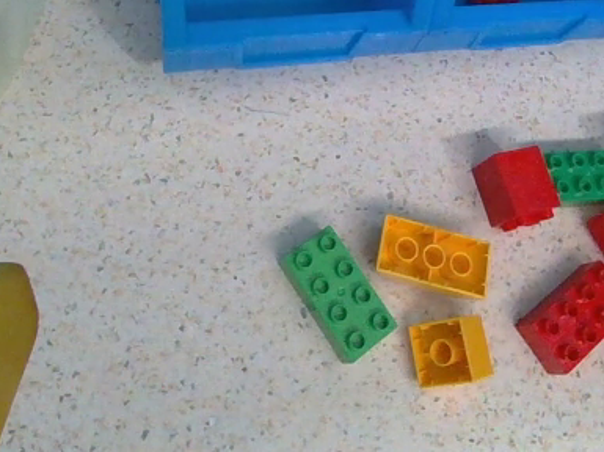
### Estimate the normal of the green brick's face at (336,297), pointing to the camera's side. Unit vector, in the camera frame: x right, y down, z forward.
x=0.13, y=-0.16, z=-0.98

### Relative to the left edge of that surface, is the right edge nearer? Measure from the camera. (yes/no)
No

